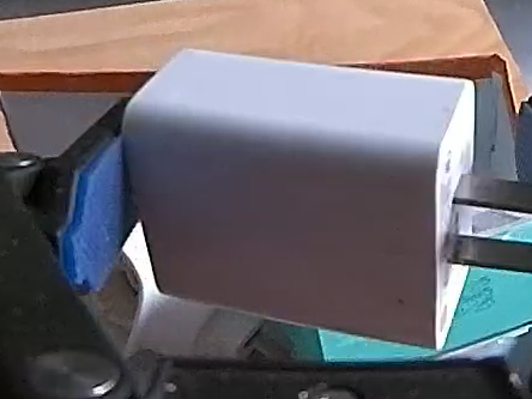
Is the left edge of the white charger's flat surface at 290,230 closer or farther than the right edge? farther
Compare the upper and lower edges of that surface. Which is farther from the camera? lower
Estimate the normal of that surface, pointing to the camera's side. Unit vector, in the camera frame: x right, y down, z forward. x=-0.34, y=0.61, z=-0.71
